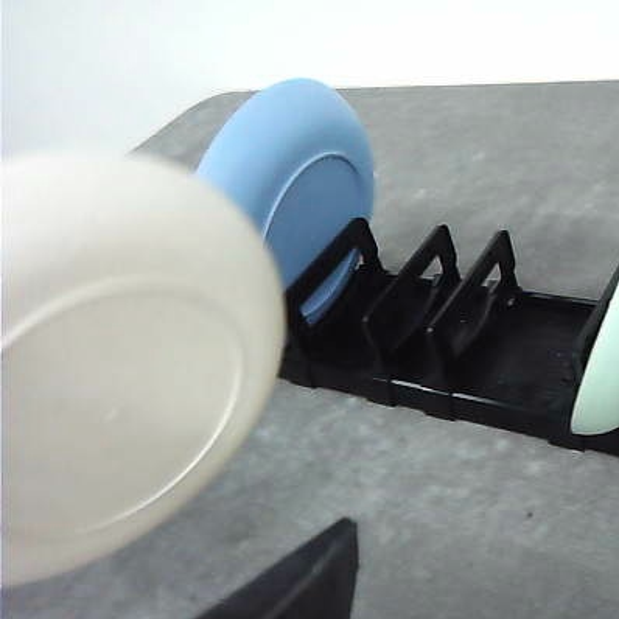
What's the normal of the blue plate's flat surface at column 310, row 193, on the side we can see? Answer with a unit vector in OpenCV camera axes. [0.80, 0.40, -0.45]
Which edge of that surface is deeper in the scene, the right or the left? Right
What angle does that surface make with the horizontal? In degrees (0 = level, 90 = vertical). 68°
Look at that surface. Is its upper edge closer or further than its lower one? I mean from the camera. Closer
